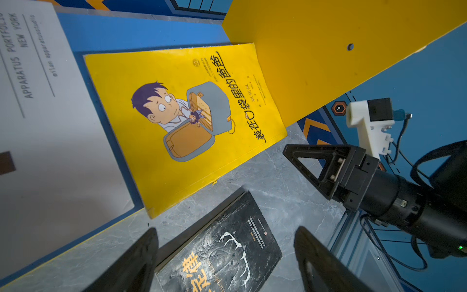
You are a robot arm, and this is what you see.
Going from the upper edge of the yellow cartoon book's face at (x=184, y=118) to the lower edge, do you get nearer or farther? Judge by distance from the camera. nearer
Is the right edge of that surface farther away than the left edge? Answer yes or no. yes
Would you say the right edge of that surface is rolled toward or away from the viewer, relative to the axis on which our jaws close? away from the viewer
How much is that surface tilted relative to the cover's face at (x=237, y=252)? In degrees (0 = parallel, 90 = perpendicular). 4 deg
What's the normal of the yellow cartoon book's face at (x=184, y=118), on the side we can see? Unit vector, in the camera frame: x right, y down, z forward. [0.53, -0.24, -0.81]
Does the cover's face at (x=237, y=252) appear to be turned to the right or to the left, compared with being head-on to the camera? to the right
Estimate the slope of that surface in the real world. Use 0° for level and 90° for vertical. 2 deg
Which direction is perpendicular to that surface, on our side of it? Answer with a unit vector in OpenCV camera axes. [0.53, -0.31, -0.79]
